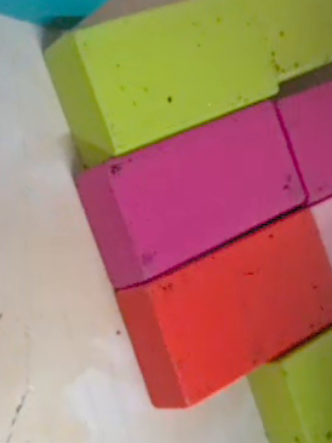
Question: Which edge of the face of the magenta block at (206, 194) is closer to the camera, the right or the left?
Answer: the left edge

